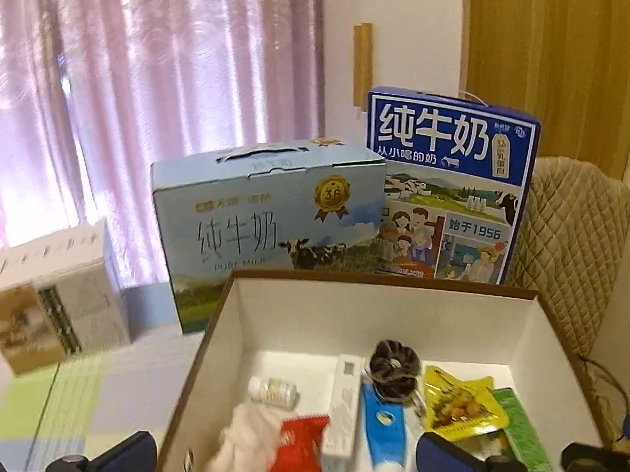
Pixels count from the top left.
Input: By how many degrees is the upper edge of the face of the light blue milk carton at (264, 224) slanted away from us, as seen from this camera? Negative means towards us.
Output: -25
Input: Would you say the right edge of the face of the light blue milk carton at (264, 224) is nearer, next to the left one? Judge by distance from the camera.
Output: No.
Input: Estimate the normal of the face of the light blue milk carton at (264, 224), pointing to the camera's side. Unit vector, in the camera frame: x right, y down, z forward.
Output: (0.36, 0.44, -0.83)
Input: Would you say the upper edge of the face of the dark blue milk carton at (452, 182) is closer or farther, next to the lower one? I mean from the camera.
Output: Closer.
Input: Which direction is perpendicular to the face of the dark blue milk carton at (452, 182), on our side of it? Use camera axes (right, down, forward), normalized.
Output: (-0.32, 0.43, -0.85)
